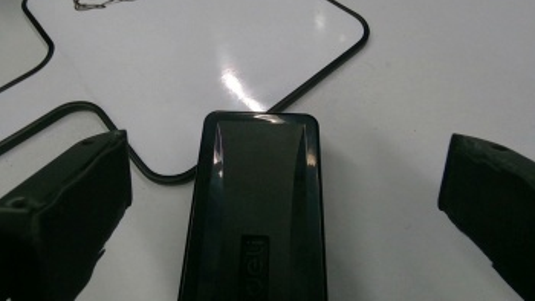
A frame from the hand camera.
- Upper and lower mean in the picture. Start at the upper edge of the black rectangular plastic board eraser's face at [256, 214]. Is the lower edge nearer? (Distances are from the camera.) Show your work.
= Normal (right, down, forward): x=-0.02, y=-0.45, z=-0.89
Result: yes
